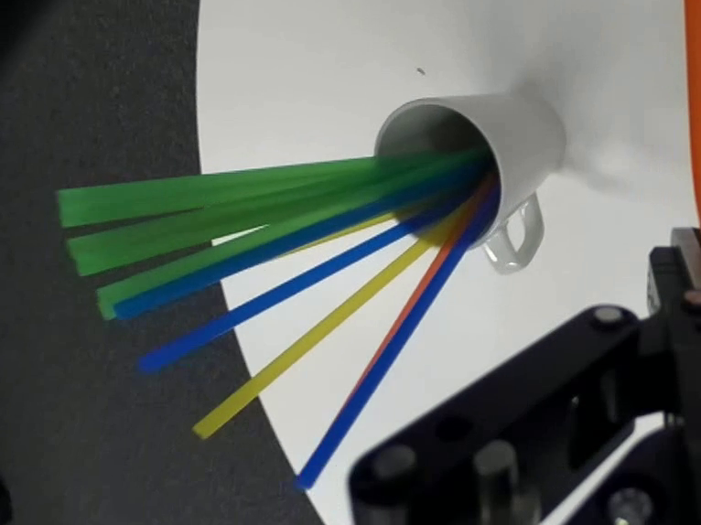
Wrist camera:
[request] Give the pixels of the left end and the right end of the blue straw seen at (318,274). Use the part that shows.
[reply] (139,367) and (462,198)
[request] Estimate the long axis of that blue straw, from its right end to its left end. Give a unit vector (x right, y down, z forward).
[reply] [-0.85, 0.46, -0.26]
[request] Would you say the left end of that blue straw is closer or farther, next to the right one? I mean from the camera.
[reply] closer
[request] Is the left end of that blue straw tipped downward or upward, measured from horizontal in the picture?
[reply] down
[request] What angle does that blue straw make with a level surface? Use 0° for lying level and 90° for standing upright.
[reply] 64°
